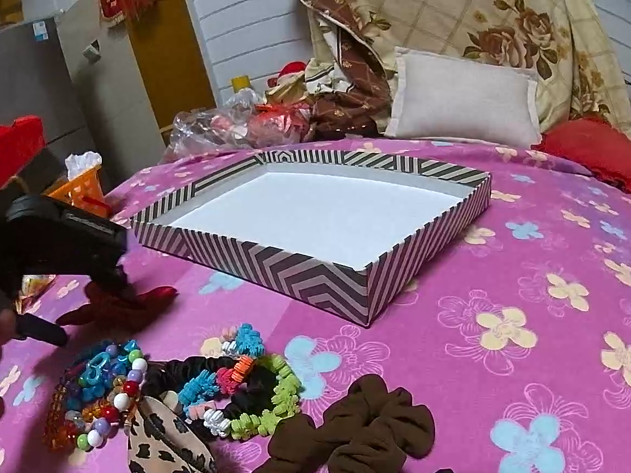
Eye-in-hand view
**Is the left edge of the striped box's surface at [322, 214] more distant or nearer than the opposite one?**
More distant.

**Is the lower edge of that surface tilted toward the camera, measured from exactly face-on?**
Yep.

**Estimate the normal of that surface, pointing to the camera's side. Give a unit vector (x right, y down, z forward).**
(-0.18, -0.88, -0.45)

